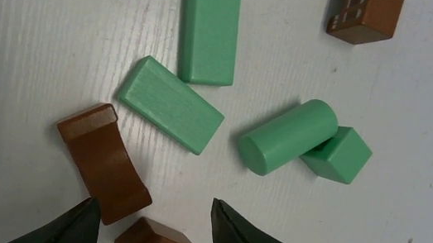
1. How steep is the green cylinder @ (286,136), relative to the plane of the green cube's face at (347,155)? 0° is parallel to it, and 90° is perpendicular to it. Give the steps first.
Ends: right (333,111); left (243,160)
Axis, left to right (right, down, forward): [0.83, -0.42, 0.37]
Other normal: [0.45, 0.06, -0.89]
Result: 1°
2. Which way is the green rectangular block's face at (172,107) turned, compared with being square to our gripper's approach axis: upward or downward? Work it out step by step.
Normal (right, down, forward): [0.46, 0.04, -0.89]
Fingers: [-0.09, -0.67, 0.73]
Result: up
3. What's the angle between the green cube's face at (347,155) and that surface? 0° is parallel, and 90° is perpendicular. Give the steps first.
Normal (right, down, forward): [0.45, 0.06, -0.89]
Other normal: [0.46, 0.04, -0.89]
Result: 1°
